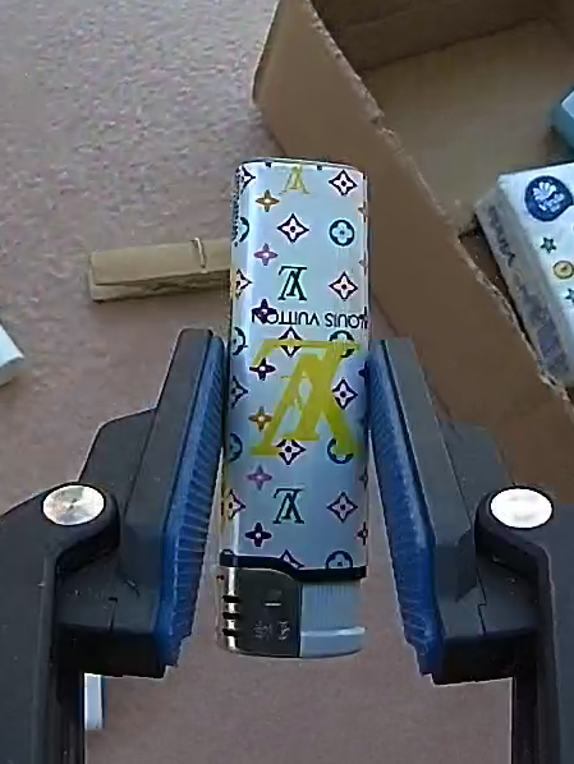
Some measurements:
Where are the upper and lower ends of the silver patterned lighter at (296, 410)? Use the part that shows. (306, 159) and (286, 658)
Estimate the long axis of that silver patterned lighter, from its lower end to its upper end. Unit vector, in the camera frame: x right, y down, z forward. [0.04, -0.99, 0.13]
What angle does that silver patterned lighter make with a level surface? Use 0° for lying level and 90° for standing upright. 11 degrees
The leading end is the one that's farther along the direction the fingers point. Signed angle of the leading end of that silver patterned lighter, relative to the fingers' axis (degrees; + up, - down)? 50
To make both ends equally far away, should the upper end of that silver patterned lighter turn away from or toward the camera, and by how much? turn it 6 degrees toward the camera
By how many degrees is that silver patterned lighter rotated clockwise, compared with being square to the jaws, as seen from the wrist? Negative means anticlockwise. 3
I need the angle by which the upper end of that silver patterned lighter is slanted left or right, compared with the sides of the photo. 2 degrees right
